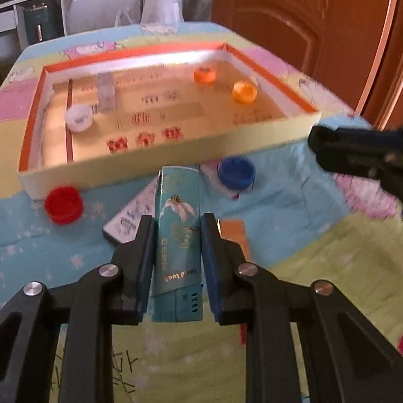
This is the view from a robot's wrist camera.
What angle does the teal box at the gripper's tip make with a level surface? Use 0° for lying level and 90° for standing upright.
9 deg
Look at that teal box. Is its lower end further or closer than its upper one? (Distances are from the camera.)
closer
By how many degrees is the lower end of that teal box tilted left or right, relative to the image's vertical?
1 deg left
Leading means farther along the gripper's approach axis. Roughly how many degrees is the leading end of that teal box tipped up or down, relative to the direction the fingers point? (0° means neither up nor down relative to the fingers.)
38 deg up
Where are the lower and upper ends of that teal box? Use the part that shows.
[176, 323] and [179, 166]
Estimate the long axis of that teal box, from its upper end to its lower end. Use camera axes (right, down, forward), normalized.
[0.03, 0.89, -0.45]
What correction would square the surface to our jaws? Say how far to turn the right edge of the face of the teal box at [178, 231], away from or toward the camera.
turn it 7 deg toward the camera
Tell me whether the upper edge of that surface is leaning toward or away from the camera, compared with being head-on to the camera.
away
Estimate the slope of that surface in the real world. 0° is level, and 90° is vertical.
9 deg
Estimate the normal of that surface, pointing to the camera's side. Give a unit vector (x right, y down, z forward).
[0.20, -0.46, -0.86]
